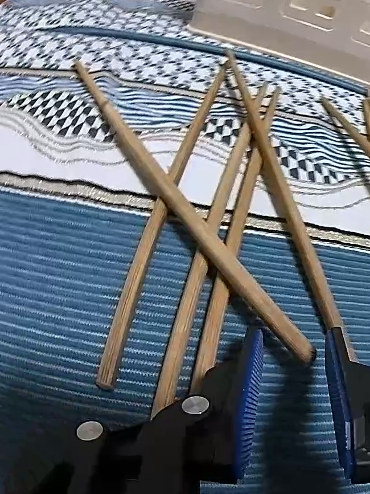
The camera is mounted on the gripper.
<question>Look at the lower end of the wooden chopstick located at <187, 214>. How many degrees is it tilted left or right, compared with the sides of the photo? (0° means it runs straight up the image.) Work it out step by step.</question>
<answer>Ends: lower <312, 360>; upper <74, 63>
Result: right by 39 degrees</answer>
